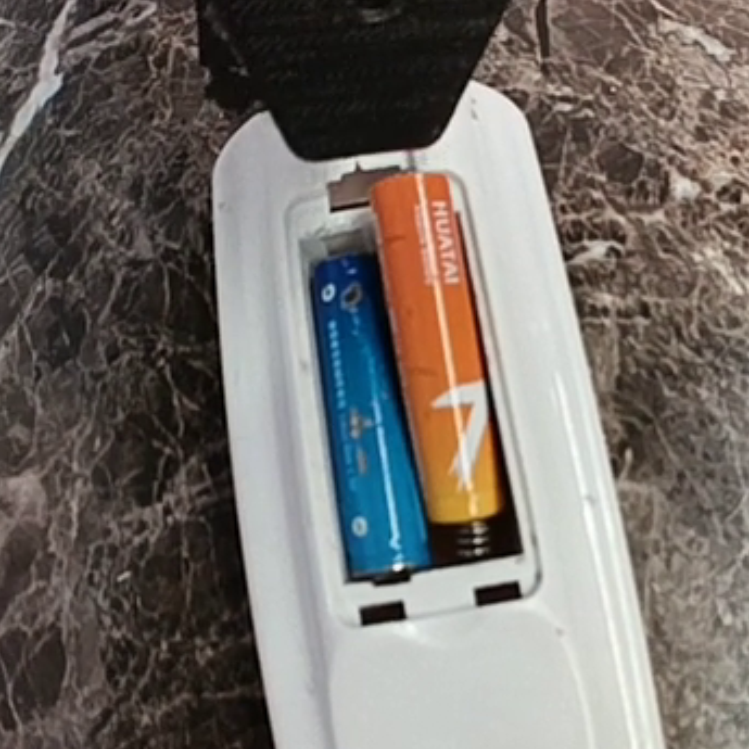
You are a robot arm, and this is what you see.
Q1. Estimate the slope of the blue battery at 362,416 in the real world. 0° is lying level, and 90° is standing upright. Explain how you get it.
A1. Ends: upper 338,254; lower 390,578
Axis, lower to upper (right, down, forward): (-0.15, -0.94, 0.30)
Up: (-0.11, -0.31, -0.95)
Result: 2 degrees

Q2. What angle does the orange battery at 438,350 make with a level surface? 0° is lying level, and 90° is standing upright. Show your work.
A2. Ends: upper 412,173; lower 465,527
Axis, lower to upper (right, down, forward): (-0.15, -0.98, 0.11)
Up: (-0.11, -0.31, -0.95)
Result: 13 degrees

